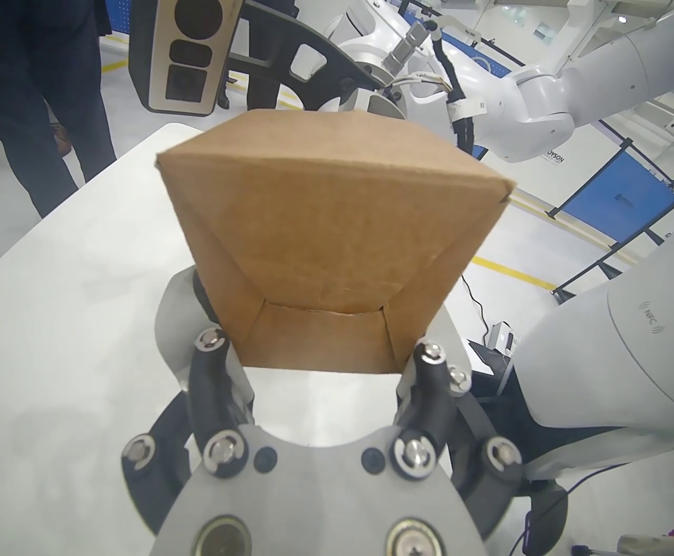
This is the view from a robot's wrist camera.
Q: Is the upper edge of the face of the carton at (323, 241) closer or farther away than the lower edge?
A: Closer.
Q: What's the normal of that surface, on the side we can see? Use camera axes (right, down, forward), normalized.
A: [0.00, 0.72, -0.69]
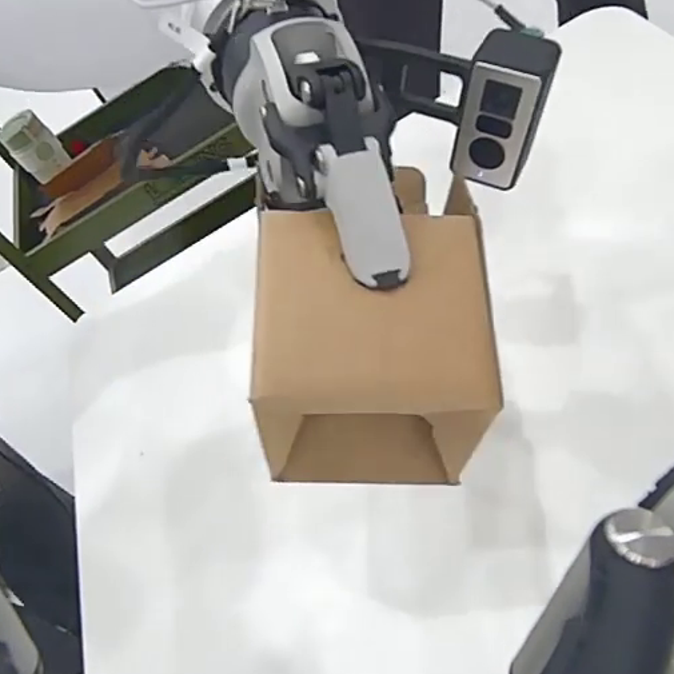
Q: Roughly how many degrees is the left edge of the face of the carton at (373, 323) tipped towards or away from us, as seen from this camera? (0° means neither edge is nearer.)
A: Towards by 6 degrees.
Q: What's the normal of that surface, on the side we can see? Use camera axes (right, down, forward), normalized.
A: [0.04, -0.44, -0.90]
